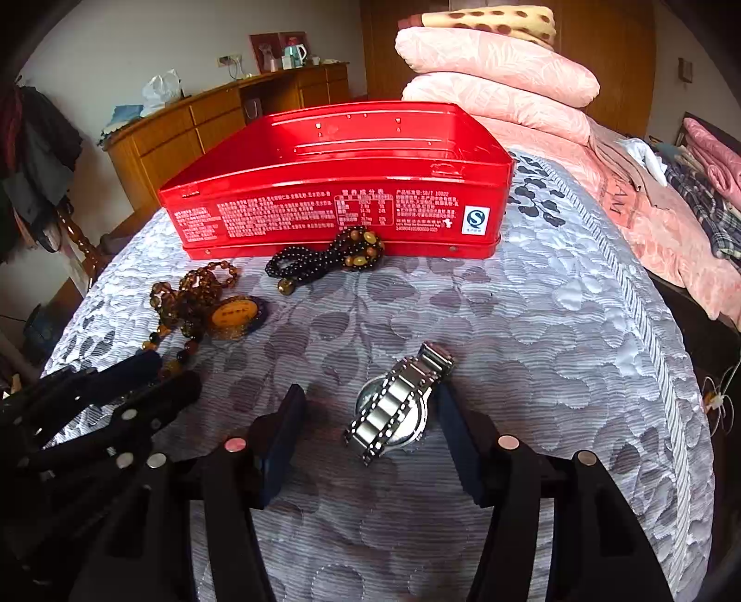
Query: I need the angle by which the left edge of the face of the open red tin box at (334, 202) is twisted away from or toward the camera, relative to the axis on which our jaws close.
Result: 5° away
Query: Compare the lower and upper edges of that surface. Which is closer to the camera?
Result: upper
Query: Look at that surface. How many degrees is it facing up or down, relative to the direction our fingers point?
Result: 36° down
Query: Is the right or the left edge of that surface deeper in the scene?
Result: left
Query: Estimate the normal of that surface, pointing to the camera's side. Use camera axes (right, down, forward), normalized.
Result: [-0.10, 0.74, -0.66]
